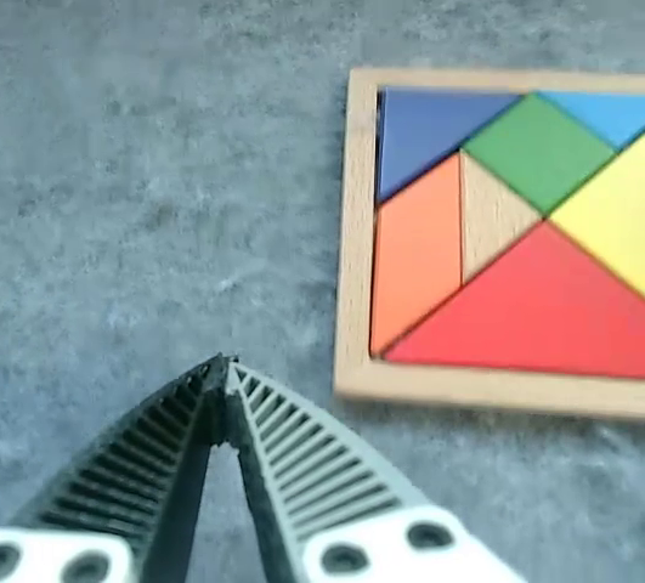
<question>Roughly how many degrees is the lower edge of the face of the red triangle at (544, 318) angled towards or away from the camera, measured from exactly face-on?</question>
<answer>Towards by 22°.</answer>
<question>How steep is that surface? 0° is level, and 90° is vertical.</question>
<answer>1°.</answer>
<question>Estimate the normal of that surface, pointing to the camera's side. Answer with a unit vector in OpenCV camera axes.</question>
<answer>[0.04, -0.38, -0.92]</answer>
